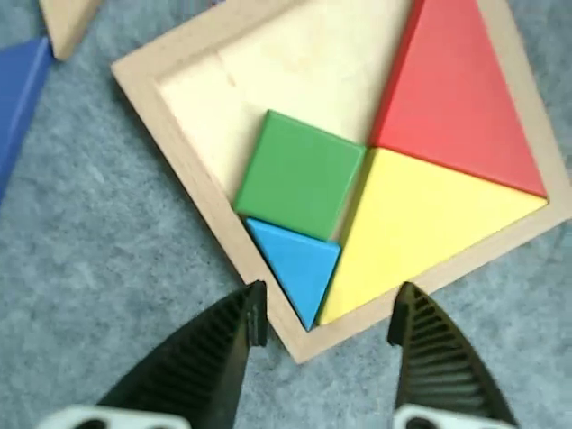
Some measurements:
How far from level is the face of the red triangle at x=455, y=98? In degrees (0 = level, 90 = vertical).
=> 1°.
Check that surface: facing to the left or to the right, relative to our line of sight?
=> Right.
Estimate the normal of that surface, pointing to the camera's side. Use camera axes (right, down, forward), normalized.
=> (0.10, 0.22, -0.97)
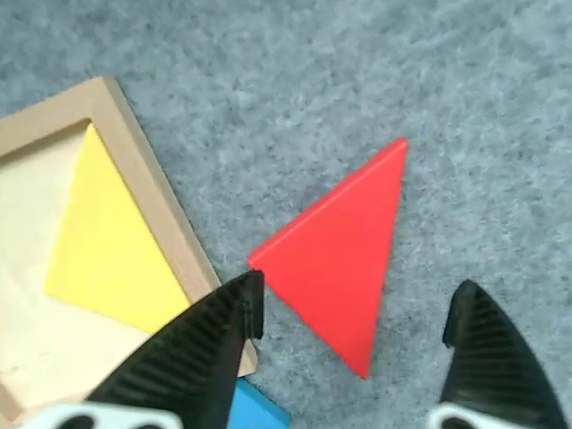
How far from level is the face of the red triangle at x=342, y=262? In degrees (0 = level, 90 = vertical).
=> 0°.
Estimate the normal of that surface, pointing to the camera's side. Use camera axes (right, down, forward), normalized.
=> (-0.07, 0.37, -0.93)
